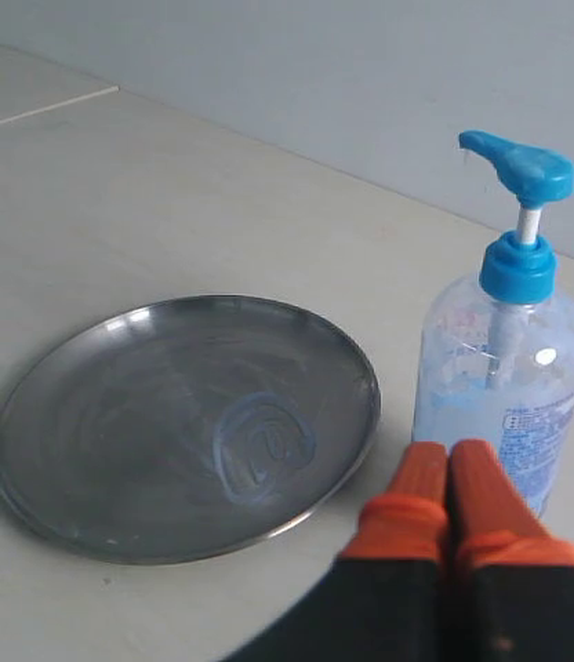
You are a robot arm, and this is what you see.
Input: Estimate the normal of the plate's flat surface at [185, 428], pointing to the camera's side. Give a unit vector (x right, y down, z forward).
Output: (-0.04, -0.76, -0.65)
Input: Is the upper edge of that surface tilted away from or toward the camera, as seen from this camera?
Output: Away from the camera.
